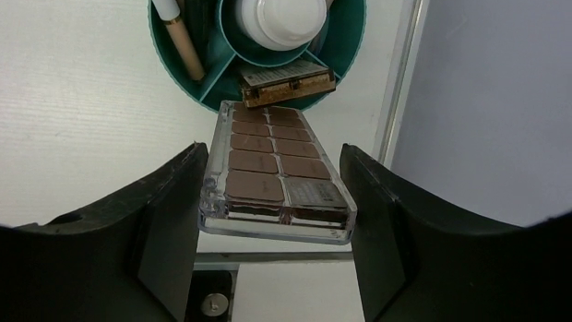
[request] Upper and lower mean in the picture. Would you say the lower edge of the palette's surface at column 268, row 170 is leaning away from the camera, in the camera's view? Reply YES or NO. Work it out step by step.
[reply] Normal (right, down, forward): x=0.14, y=-0.91, z=-0.39
Result: NO
